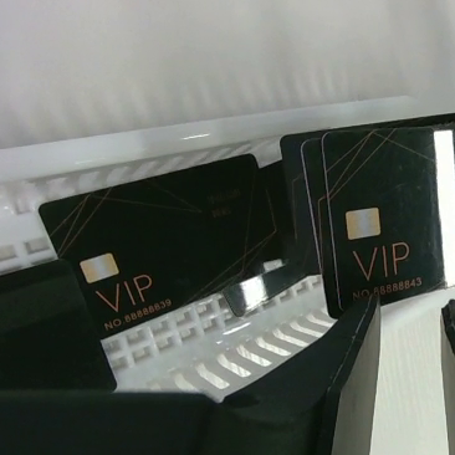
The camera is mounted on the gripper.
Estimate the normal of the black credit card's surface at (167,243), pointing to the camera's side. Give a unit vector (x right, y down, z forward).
(0.36, -0.05, -0.93)
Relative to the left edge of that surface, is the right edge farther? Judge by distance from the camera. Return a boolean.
True
